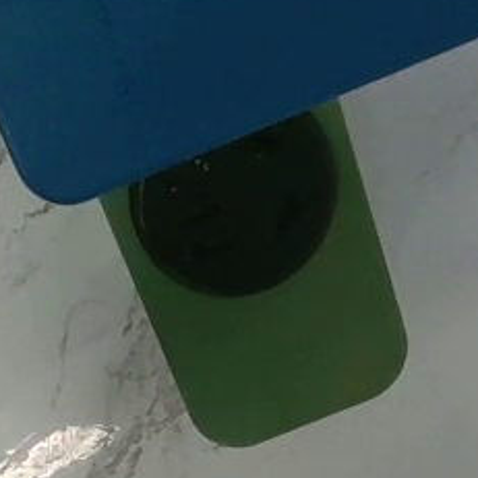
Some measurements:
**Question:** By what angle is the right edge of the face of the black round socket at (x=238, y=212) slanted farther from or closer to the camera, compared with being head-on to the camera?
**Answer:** 11 deg farther from the camera

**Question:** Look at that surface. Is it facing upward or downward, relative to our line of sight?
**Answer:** Downward

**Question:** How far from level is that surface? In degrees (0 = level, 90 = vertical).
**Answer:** 3 deg

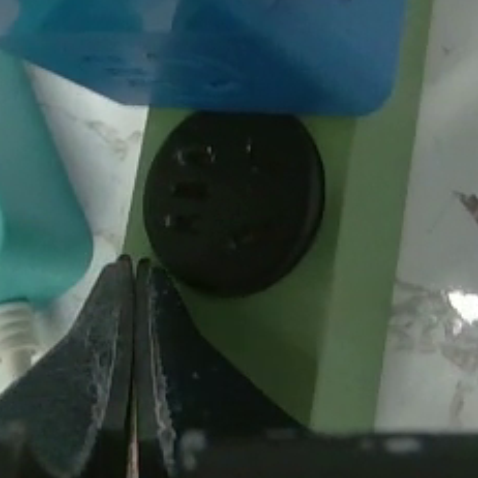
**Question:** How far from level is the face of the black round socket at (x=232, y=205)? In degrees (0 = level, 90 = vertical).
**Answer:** 2 deg

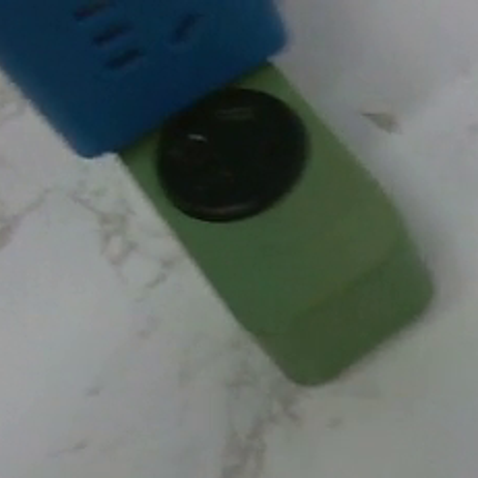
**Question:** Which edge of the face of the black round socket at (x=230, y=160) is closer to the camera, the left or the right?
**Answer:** The right edge

